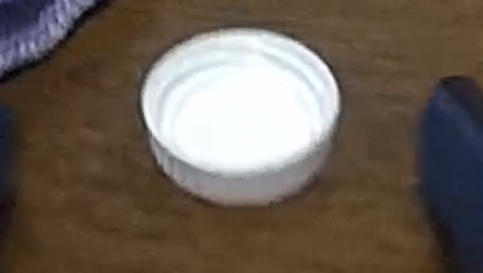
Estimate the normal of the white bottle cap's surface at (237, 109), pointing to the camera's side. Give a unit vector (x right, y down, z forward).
x=-0.04, y=-0.64, z=-0.77

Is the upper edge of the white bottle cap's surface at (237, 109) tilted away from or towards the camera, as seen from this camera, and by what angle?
41° away

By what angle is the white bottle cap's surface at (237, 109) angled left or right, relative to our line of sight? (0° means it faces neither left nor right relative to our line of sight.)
3° left

